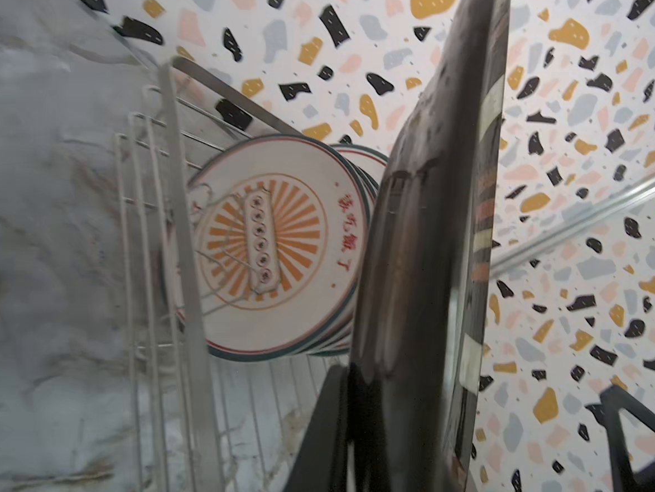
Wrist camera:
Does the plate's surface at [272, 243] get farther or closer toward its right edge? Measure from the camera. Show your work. Normal (right, down, forward): [-0.23, -0.27, -0.93]
Result: Closer.
